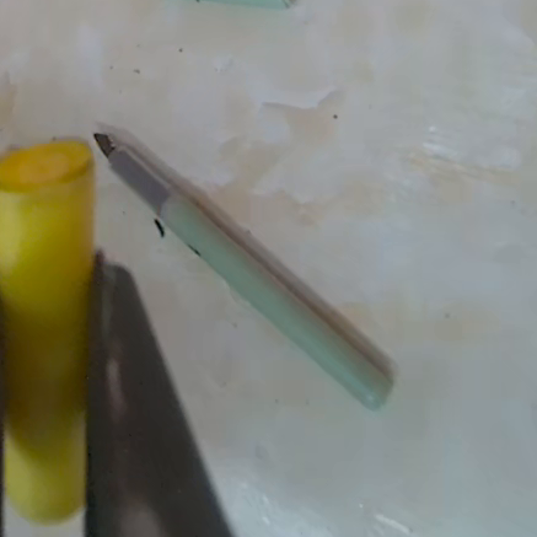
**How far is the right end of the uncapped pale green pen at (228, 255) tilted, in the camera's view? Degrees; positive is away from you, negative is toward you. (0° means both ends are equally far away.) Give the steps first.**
Ends: right (386, 399); left (95, 133)
Axis, left to right (right, down, forward): (0.76, 0.58, -0.29)
Result: -20

